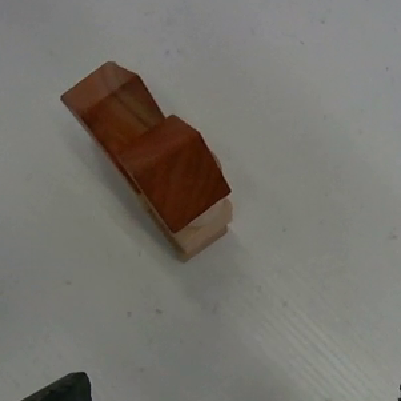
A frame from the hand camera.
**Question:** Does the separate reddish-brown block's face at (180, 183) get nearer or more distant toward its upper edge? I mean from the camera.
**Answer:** Nearer

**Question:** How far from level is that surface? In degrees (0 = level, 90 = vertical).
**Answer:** 39°

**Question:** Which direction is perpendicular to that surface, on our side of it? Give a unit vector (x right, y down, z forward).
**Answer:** (0.28, 0.30, -0.91)

